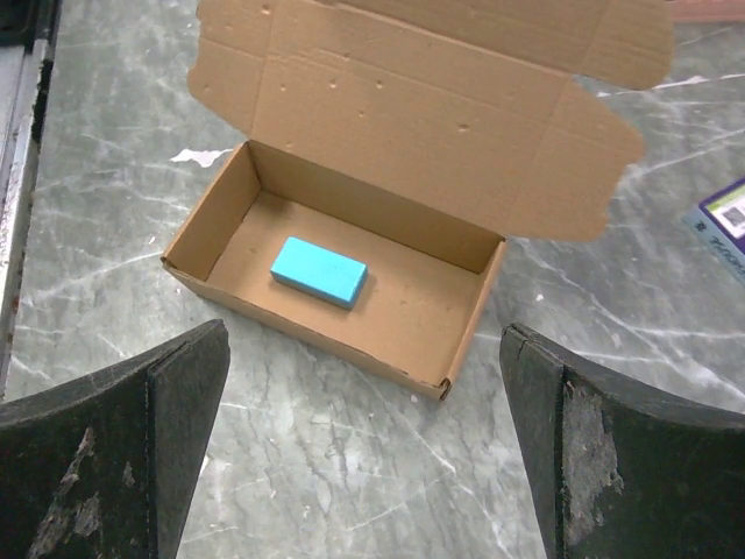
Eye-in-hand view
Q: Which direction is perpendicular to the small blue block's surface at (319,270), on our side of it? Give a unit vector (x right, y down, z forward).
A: x=-0.03, y=-0.40, z=-0.92
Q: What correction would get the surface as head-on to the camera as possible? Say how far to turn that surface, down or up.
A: turn it down by 25 deg
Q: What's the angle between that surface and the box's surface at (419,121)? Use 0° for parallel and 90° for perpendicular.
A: 45 deg
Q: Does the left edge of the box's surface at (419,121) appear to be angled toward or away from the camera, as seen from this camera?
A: away from the camera
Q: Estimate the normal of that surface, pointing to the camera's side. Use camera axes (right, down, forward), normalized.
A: x=-0.33, y=0.31, z=-0.89
